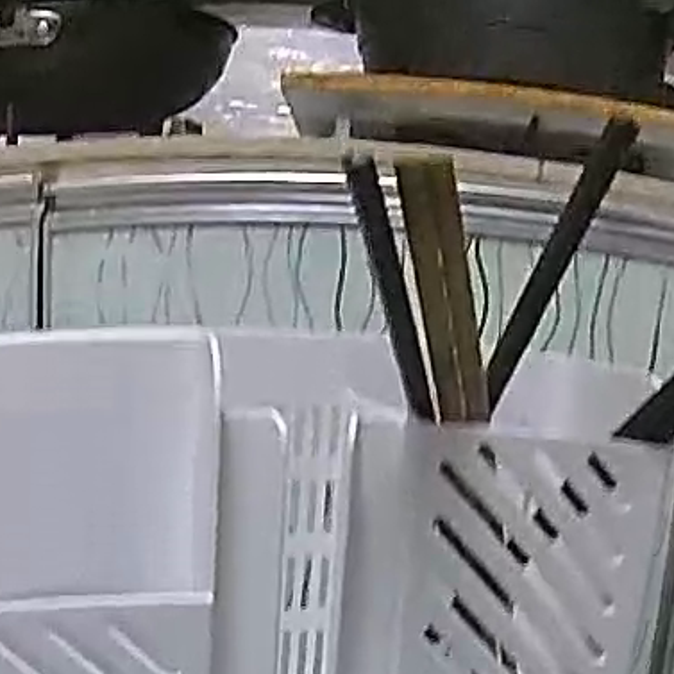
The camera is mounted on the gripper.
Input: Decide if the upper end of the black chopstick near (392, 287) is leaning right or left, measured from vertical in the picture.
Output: left
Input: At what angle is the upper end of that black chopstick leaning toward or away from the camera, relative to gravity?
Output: toward by 37°
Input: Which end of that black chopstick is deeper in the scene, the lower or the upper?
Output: lower
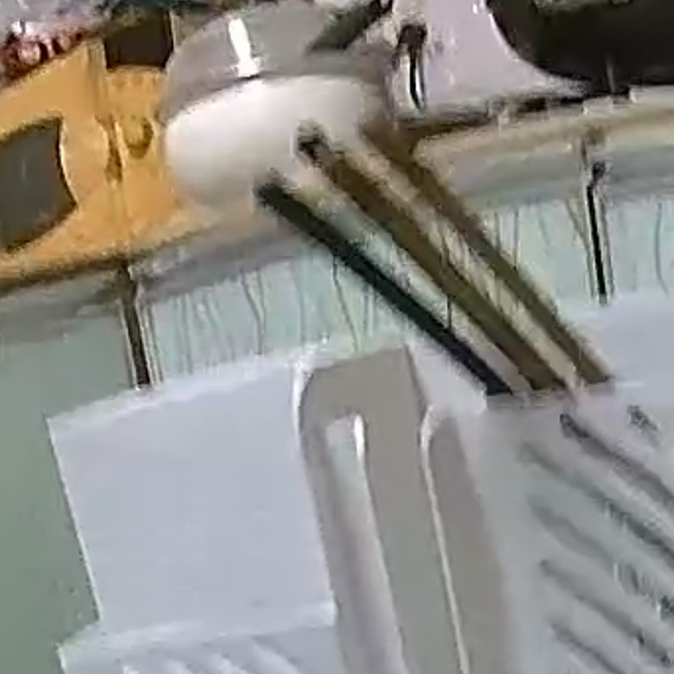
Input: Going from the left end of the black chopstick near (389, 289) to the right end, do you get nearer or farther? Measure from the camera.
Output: farther
